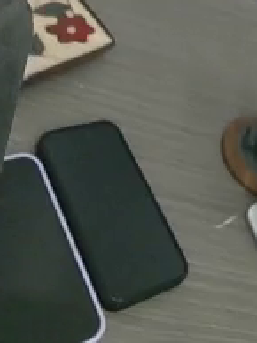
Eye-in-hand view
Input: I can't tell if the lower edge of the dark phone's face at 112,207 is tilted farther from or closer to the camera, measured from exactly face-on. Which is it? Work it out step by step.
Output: Normal (right, down, forward): (0.33, -0.57, -0.75)
Result: Closer to the camera
